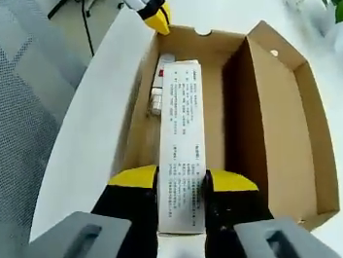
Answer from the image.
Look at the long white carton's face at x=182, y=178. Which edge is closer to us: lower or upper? lower
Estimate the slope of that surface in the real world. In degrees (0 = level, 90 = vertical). 12°
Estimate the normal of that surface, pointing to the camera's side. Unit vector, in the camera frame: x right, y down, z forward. (-0.12, -0.51, -0.85)
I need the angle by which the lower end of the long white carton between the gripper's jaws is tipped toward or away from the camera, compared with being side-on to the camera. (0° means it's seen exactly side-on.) toward by 29°
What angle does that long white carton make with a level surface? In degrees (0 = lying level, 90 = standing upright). 5°
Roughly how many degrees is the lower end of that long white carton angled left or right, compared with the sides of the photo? left by 2°
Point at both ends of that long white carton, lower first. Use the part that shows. x=178, y=234 and x=186, y=60
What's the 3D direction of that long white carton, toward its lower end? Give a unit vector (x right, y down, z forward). (-0.07, 0.88, -0.48)
